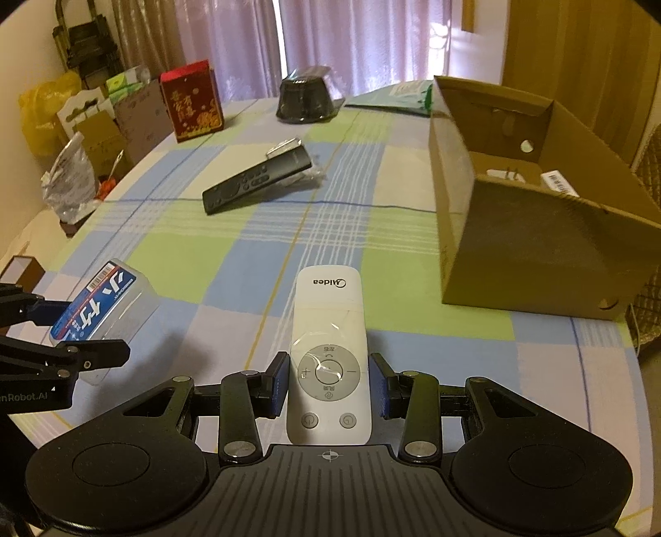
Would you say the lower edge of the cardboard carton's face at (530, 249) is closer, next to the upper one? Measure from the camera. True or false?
False.
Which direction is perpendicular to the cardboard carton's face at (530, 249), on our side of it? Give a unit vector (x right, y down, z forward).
x=-0.21, y=0.72, z=-0.66
